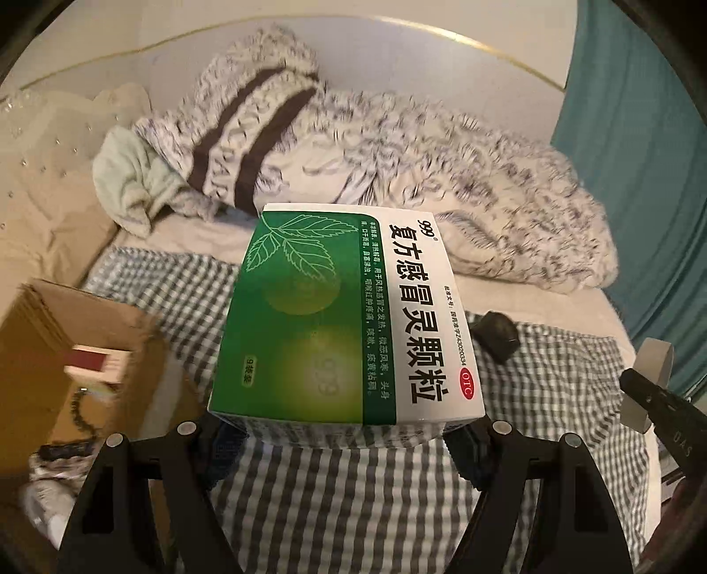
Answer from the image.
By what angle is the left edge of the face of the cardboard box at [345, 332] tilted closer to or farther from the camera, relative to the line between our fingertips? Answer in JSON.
{"direction": "closer", "degrees": 5}

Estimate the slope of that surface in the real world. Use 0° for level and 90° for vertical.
10°

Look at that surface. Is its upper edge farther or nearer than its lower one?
farther

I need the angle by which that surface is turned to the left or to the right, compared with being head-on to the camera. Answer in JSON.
{"direction": "right", "degrees": 7}

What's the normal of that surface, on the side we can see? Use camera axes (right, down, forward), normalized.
[0.12, -0.60, -0.79]

